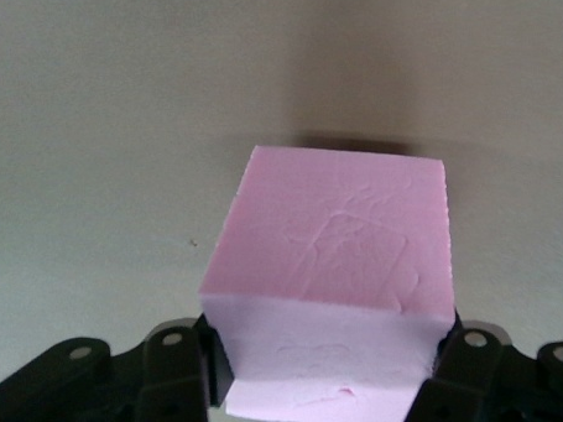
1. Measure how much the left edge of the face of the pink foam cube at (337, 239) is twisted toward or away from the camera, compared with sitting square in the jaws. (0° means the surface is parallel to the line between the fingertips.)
Toward the camera by 4°.
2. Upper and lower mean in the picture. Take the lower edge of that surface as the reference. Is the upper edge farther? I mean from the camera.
Yes.
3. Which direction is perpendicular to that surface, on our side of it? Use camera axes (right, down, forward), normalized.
x=-0.08, y=-0.62, z=-0.78
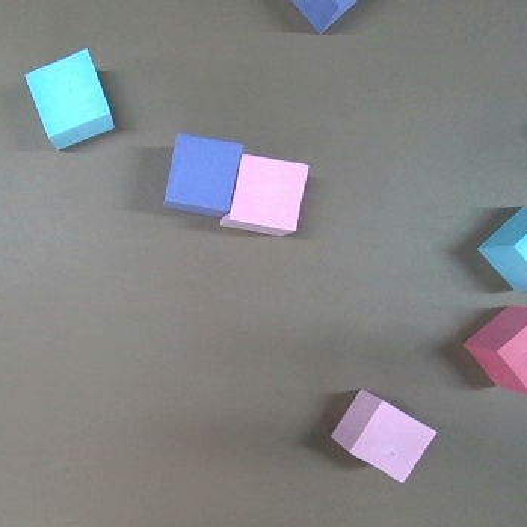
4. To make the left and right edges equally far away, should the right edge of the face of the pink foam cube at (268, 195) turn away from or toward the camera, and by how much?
Turn it toward the camera by 11°.
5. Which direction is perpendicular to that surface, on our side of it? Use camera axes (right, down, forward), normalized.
x=0.19, y=-0.02, z=-0.98
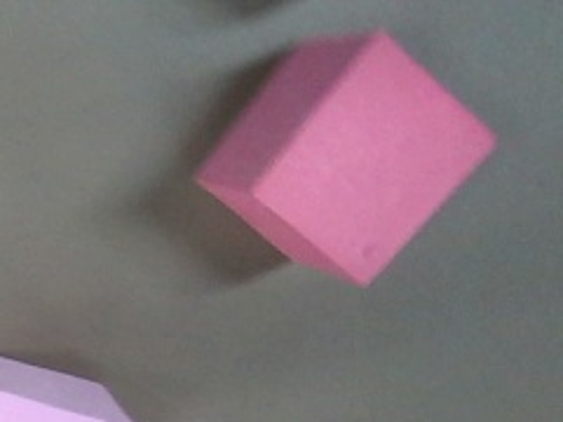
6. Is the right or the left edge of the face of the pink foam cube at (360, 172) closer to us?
The left edge.
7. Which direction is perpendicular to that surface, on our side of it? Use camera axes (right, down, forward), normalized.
x=0.39, y=0.16, z=-0.91
